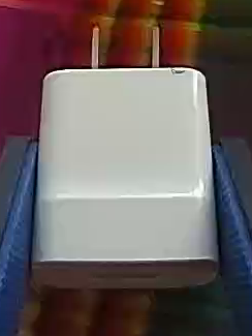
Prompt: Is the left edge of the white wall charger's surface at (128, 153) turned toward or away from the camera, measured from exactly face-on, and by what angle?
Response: 1° away

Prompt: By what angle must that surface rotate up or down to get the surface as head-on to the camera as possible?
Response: turn it 27° down

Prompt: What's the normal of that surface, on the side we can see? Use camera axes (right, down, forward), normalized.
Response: x=-0.02, y=-0.44, z=-0.90

